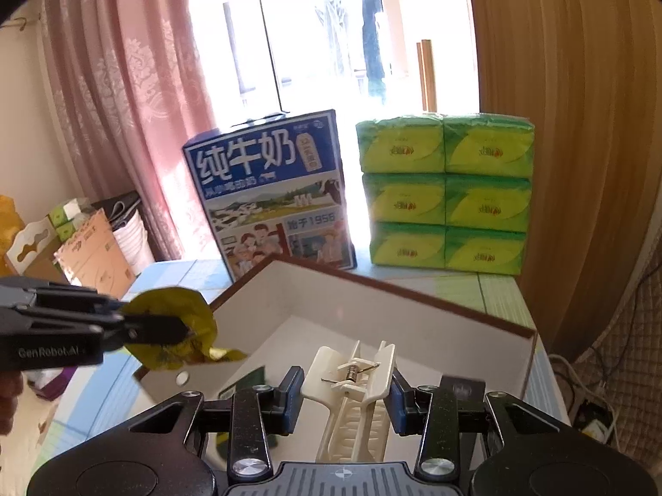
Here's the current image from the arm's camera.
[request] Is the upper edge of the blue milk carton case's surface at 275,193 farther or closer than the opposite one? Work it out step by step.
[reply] Normal (right, down, forward): (0.12, 0.51, -0.85)
Result: closer
